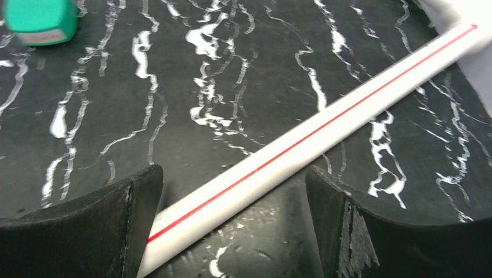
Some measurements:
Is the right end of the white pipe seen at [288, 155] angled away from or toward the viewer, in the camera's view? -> Away from the viewer.
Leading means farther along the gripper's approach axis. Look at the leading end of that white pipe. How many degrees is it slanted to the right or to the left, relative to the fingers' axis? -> 56° to the right.
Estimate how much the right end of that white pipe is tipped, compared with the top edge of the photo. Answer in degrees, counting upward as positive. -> 34
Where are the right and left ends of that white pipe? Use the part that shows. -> [478, 28] and [128, 261]
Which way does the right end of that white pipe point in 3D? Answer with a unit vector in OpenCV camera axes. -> (0.82, -0.50, 0.27)
